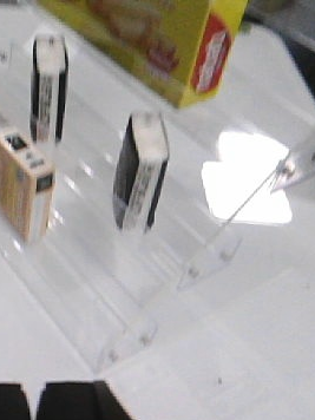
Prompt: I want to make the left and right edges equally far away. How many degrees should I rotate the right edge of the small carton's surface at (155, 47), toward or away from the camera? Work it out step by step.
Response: Normal (right, down, forward): (-0.72, 0.35, -0.59)
Result: Turn it 48 degrees away from the camera.

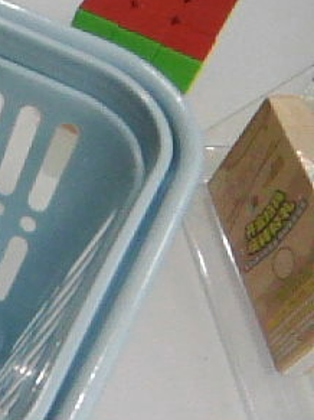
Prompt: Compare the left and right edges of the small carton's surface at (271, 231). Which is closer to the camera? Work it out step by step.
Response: Normal (right, down, forward): (-0.89, -0.06, -0.46)
Result: The right edge.

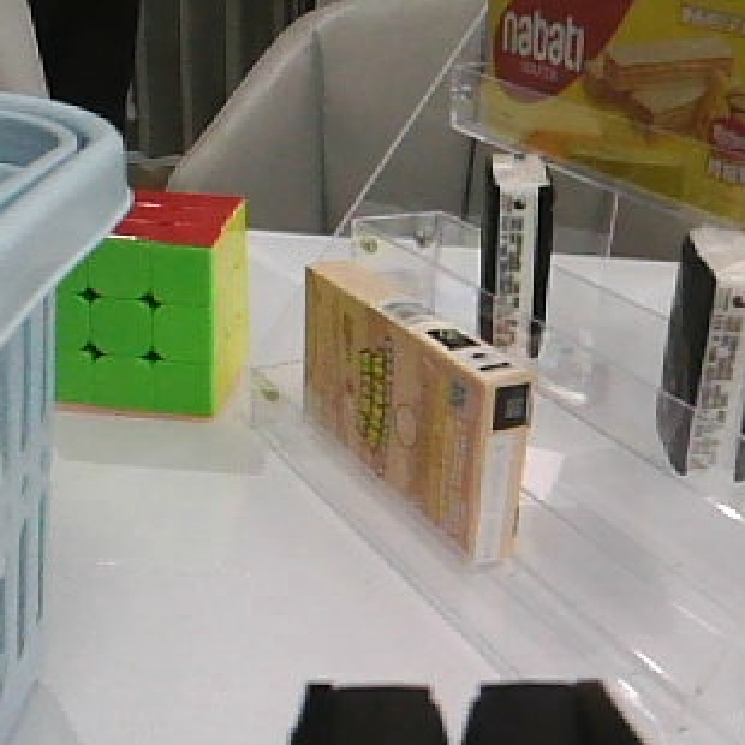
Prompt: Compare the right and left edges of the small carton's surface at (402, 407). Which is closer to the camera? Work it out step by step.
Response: Normal (right, down, forward): (-0.87, 0.14, -0.47)
Result: The right edge.

